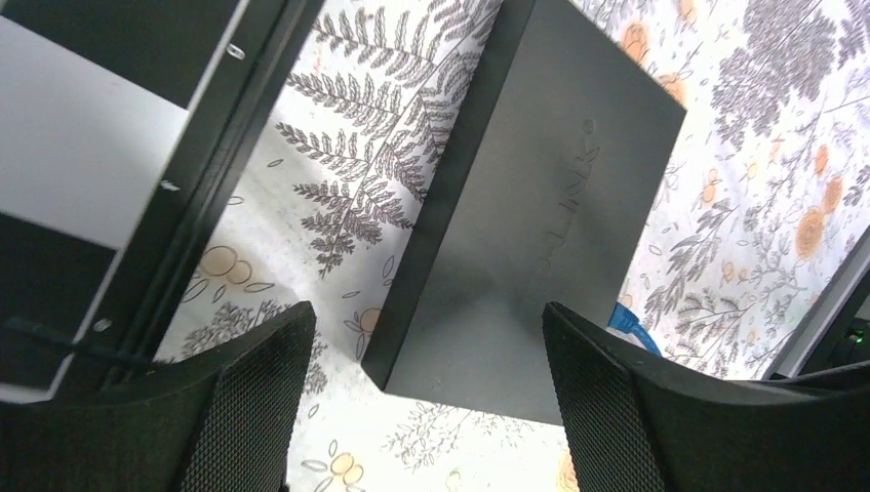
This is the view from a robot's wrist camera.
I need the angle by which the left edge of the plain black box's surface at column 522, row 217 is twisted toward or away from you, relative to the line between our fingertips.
28° toward me.
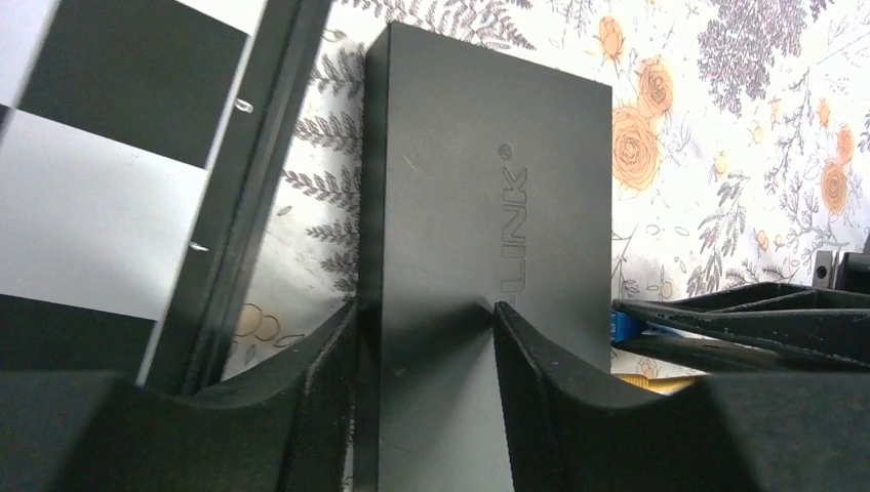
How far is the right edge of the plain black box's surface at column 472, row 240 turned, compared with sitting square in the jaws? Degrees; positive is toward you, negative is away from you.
-25
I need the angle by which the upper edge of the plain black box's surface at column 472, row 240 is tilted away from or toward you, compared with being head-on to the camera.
4° away from me.
